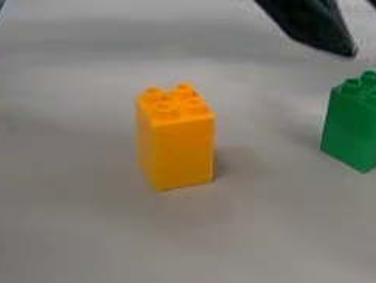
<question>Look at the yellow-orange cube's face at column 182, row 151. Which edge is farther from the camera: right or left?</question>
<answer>right</answer>
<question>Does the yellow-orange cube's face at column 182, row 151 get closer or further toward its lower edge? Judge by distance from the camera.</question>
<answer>further</answer>
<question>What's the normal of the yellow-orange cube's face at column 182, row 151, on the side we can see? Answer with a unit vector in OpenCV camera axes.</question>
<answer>x=0.34, y=0.42, z=-0.84</answer>
